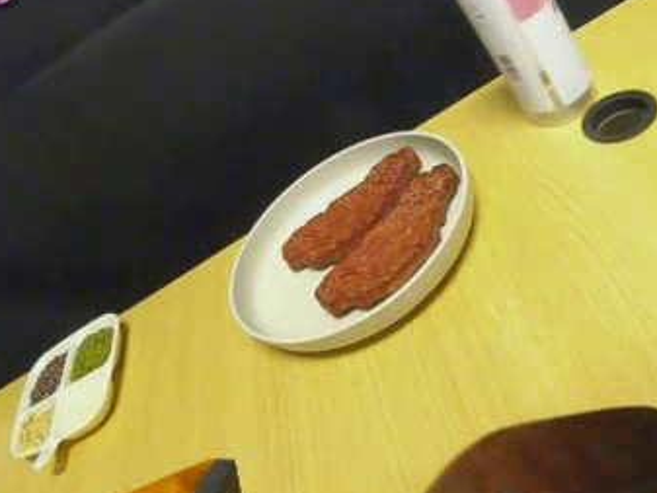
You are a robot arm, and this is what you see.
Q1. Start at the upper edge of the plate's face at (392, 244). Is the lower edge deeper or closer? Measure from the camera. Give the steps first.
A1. Normal (right, down, forward): [-0.61, -0.58, -0.54]
Result: closer

